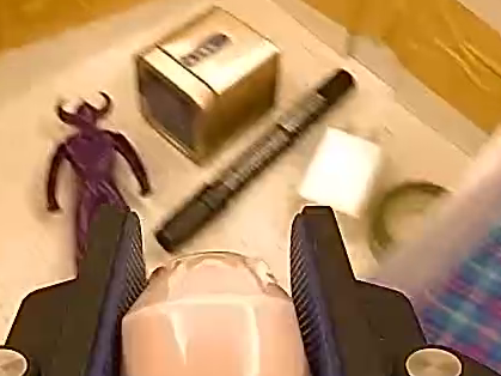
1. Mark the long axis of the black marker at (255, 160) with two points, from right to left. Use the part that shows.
(349, 72) and (160, 246)
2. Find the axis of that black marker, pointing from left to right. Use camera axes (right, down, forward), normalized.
[0.65, -0.61, 0.46]
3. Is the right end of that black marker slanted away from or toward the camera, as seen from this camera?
Away from the camera
